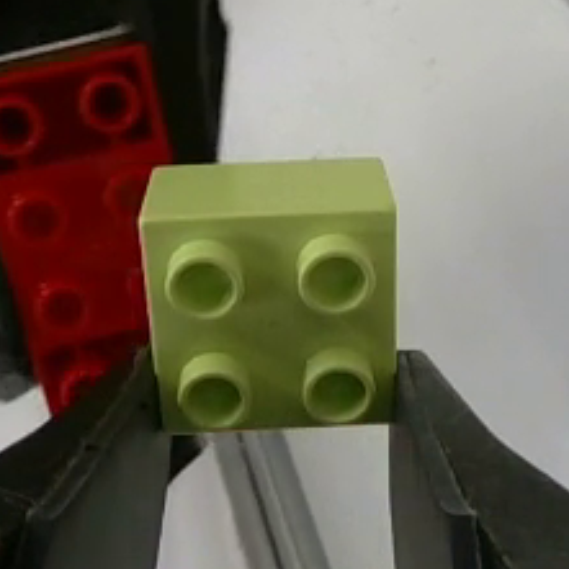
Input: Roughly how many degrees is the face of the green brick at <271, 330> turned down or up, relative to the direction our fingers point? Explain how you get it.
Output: Normal (right, down, forward): x=-0.02, y=0.41, z=-0.91
Fingers: x=0.03, y=-0.79, z=0.61
Result: Up by 28 degrees.
